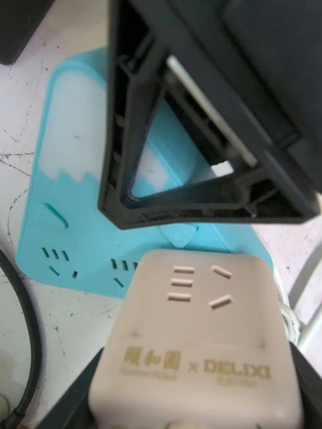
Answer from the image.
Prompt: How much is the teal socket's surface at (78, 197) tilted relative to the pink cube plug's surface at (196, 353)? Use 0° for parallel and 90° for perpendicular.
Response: 86°.

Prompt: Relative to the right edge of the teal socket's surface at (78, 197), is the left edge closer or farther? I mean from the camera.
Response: Farther.

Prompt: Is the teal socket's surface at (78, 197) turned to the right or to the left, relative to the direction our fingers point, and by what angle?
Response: Left by 13°.

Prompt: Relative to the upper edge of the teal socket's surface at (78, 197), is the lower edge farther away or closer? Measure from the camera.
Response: Farther away.

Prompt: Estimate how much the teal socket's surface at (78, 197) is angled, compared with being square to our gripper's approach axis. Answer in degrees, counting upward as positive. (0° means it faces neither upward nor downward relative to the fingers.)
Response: -3

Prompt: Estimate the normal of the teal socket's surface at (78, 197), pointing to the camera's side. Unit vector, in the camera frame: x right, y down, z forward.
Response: (-0.33, 0.48, -0.81)

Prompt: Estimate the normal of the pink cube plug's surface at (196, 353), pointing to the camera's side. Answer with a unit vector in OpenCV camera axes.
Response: (-0.05, -0.84, -0.55)

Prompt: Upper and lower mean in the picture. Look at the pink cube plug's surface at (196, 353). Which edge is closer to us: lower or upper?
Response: Lower.

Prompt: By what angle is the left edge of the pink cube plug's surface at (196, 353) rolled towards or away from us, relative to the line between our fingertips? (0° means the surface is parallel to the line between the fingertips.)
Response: Towards by 2°.

